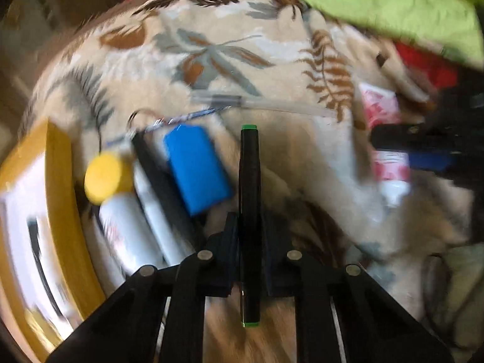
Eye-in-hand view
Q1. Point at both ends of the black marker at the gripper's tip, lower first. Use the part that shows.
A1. (x=250, y=327) and (x=249, y=125)

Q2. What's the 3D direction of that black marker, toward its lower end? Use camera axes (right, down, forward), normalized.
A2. (-0.01, 0.96, -0.27)

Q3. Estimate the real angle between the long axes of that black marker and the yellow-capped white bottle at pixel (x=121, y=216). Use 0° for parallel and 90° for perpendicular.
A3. 32 degrees.

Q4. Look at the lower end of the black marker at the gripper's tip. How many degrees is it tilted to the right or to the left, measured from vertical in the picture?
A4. 0 degrees.

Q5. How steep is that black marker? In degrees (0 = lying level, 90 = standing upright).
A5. 0 degrees.

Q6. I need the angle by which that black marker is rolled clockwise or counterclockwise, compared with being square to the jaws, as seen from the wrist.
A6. CCW by 1 degree.

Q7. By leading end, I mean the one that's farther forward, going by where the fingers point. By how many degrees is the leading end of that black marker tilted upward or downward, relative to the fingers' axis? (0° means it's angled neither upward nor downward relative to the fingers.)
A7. Up by 54 degrees.

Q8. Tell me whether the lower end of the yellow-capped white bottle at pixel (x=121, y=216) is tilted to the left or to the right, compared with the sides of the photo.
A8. Right.

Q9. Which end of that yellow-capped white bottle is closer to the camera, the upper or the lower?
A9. Lower.

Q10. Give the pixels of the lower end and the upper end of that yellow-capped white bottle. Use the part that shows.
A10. (x=150, y=275) and (x=101, y=153)

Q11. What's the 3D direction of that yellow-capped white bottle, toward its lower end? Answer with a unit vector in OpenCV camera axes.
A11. (0.53, 0.83, -0.17)

